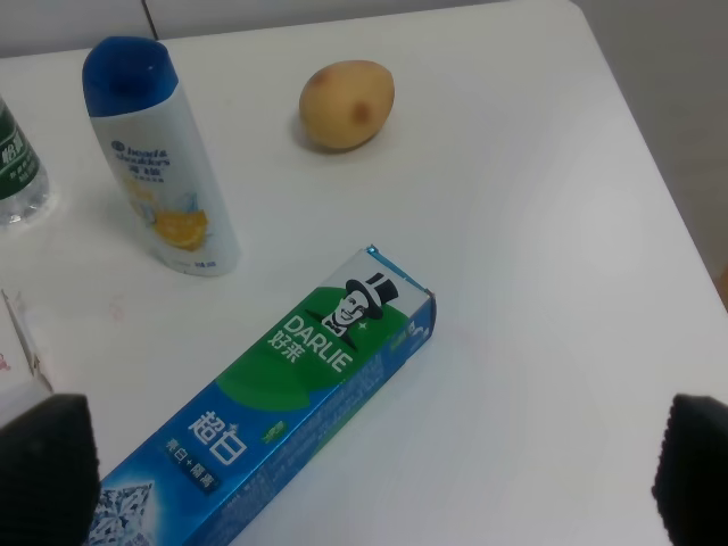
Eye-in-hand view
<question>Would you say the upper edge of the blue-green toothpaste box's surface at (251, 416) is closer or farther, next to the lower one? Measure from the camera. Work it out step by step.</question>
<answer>Normal (right, down, forward): [-0.06, -0.59, -0.80]
Result: Farther.</answer>
